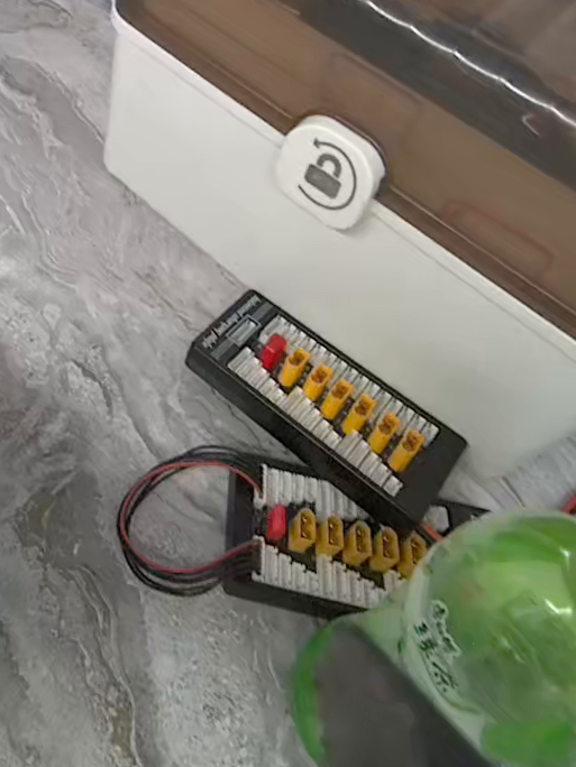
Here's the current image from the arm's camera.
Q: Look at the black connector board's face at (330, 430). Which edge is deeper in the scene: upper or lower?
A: upper
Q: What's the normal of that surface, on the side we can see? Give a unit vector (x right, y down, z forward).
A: (0.31, -0.58, -0.75)
